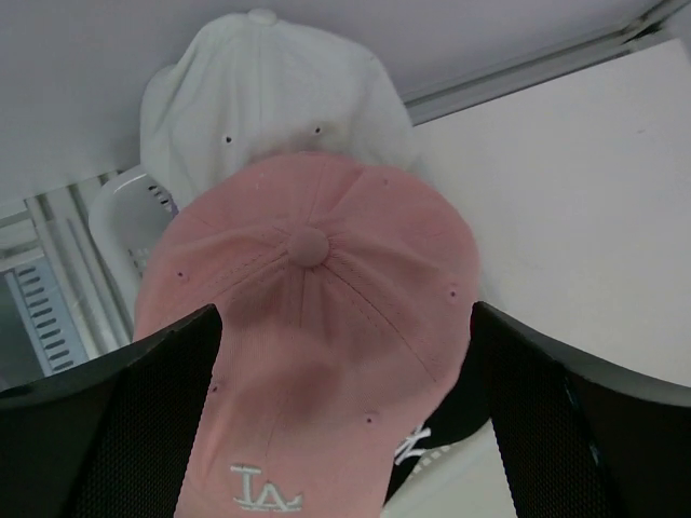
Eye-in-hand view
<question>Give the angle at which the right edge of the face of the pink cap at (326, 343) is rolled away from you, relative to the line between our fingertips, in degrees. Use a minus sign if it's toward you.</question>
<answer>3</answer>
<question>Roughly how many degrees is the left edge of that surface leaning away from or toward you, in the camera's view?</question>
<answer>0 degrees</answer>
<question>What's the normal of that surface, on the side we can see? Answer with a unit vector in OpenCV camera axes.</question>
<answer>(0.05, -0.11, -0.99)</answer>
